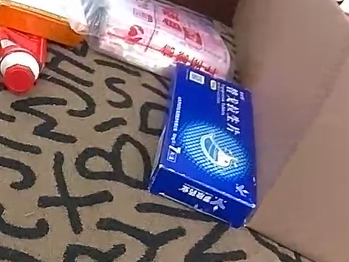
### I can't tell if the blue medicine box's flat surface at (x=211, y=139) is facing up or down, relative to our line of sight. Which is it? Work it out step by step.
Normal (right, down, forward): [0.36, -0.73, -0.58]
Result: Up.

